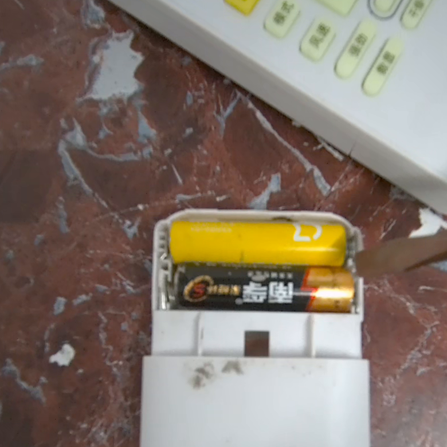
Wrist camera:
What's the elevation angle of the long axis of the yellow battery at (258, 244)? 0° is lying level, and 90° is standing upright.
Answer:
3°
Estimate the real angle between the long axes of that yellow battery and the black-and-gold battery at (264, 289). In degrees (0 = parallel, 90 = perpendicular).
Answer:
1°
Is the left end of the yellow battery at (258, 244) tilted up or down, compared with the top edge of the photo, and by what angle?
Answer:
up by 1°
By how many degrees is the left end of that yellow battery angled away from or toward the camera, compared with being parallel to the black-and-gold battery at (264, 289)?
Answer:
away from the camera by 1°
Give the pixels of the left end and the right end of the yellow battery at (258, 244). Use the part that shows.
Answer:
(170, 242) and (346, 245)
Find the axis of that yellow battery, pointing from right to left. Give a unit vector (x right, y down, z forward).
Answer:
[-1.00, -0.01, 0.09]
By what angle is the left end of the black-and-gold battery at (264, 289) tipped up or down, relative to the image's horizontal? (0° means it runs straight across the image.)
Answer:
up by 1°
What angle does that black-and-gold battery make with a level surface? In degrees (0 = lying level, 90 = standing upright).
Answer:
2°
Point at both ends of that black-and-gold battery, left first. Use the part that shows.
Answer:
(174, 287) and (354, 290)
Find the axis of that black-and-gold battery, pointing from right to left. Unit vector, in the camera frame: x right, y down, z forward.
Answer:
[-1.00, -0.01, 0.07]
